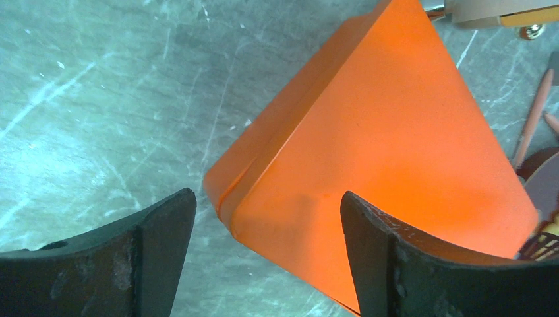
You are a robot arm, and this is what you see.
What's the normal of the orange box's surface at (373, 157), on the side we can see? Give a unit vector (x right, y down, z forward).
x=0.41, y=0.19, z=-0.89
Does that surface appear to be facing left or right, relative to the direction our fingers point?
right
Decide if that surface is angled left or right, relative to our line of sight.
right
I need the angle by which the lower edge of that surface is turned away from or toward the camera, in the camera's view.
away from the camera by 15°
